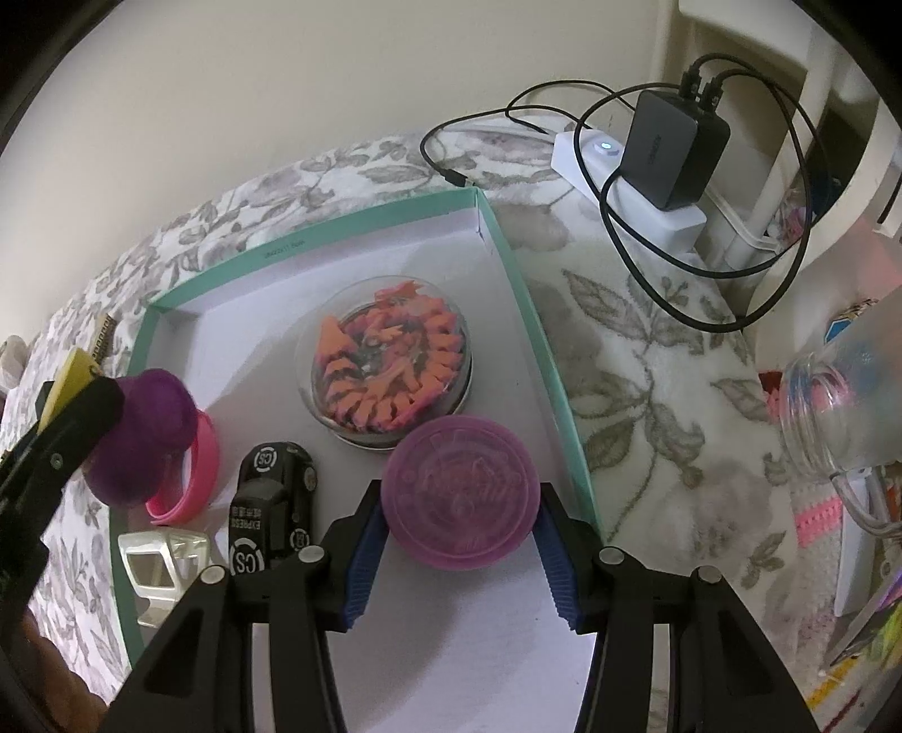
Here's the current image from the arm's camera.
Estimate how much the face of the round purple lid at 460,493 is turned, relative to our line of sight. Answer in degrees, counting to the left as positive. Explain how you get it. Normal (right, down, forward): x=-0.09, y=-0.48, z=-0.87
Result: 4
